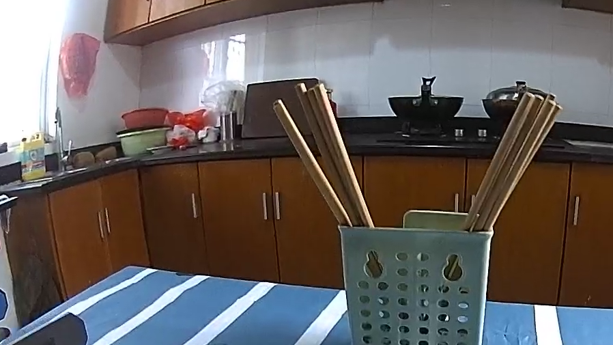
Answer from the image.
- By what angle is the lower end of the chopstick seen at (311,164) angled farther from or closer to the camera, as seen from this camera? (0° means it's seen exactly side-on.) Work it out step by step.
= Ends: lower (348,227); upper (276,100)
Axis, upper to lower (right, down, forward): (0.51, 0.83, 0.23)
Result: Farther from the camera by 13 degrees.
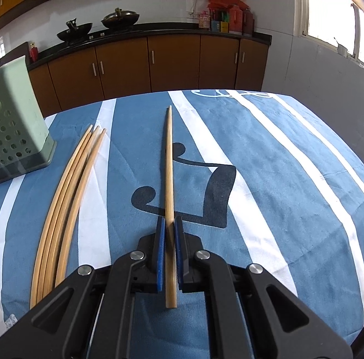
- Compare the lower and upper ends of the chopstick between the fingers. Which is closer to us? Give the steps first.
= Ends: upper (169,105); lower (170,308)
Axis, lower to upper (right, down, forward): (-0.05, -0.76, 0.64)
Result: The lower end.
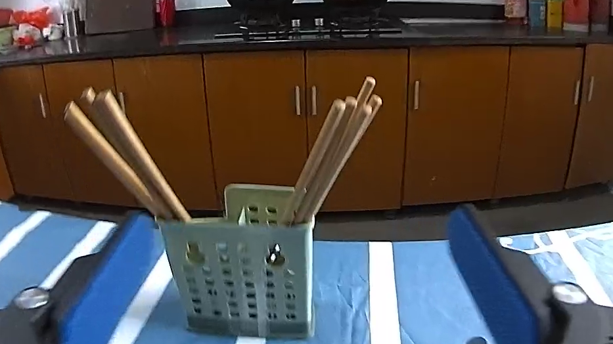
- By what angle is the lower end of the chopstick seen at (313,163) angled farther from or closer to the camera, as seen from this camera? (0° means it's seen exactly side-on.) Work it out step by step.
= Ends: lower (283,225); upper (343,100)
Axis, upper to lower (right, down, forward): (-0.30, 0.65, 0.70)
Result: Farther from the camera by 44 degrees.
